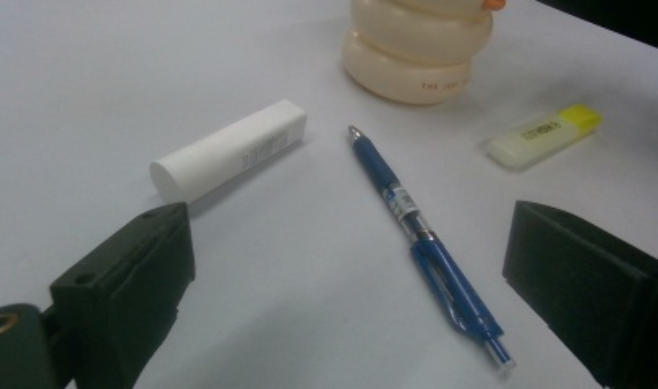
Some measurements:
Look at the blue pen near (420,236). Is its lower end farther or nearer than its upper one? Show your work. Ends: lower (504,367); upper (350,127)
Axis, upper to lower (right, down, forward): x=0.36, y=0.73, z=-0.58
Result: Nearer
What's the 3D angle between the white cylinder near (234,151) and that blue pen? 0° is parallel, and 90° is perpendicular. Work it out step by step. Ends: right (305,112); left (159,192)
Axis, left to right (right, down, forward): x=0.58, y=-0.49, z=0.66
Other ends: upper (350,127); lower (504,367)
Other axis, lower to upper: x=-0.36, y=-0.73, z=0.58
Result: 58°
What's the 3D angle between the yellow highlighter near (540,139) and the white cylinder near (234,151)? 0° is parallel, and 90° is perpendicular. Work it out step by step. Ends: right (598,112); left (491,162)
Axis, left to right (right, down, forward): x=0.82, y=-0.32, z=0.48
Other ends: right (305,112); left (159,192)
Other axis, left to right: x=0.58, y=-0.49, z=0.66
Result: 20°
